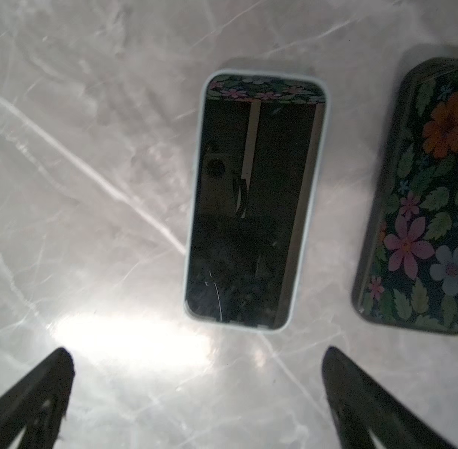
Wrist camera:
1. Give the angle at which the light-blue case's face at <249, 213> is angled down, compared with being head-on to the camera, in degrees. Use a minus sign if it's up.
8
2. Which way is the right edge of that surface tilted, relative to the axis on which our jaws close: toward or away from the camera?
toward
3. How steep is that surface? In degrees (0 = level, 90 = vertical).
4 degrees
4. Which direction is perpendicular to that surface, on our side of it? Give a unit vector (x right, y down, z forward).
[0.00, 0.18, -0.98]
